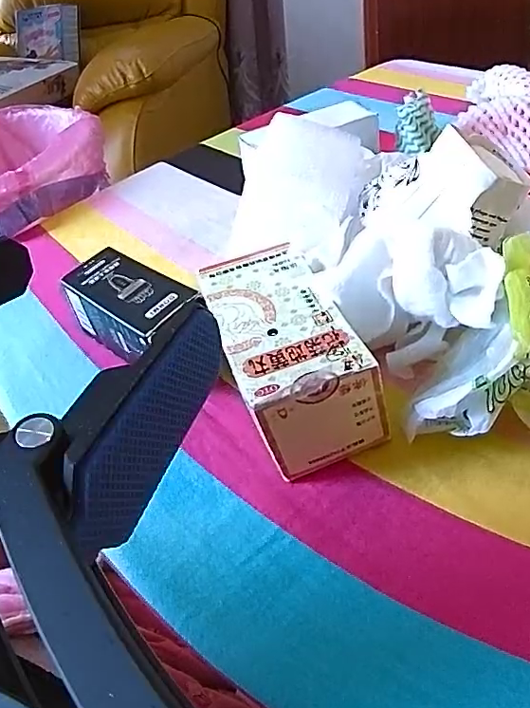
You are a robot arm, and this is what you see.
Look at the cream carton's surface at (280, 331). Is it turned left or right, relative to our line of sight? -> Left
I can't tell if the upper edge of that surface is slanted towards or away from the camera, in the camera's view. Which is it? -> Away
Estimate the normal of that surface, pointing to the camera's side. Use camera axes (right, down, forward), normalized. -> x=-0.20, y=-0.71, z=-0.68
